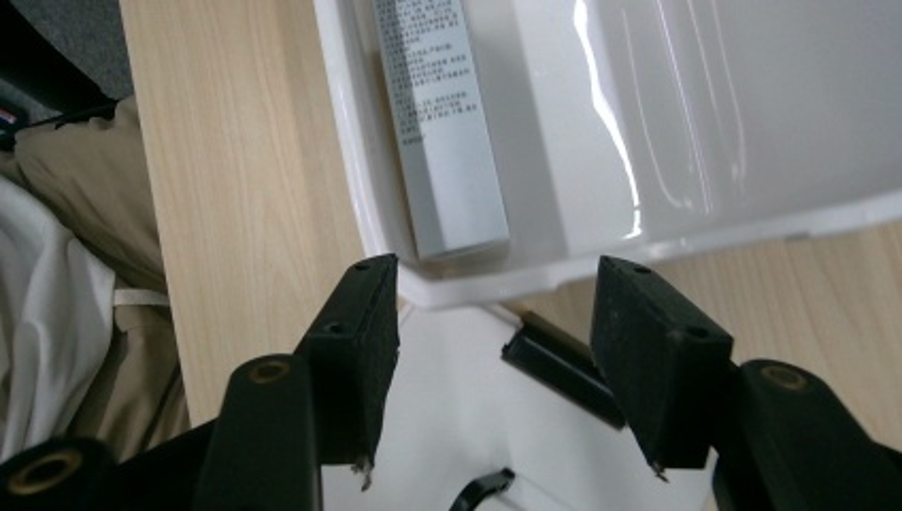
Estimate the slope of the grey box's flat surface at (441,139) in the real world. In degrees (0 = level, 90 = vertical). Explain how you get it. Normal (right, down, forward): x=-0.08, y=-0.06, z=-0.99
Up: x=-0.06, y=-0.08, z=-1.00
Result: 1 degree
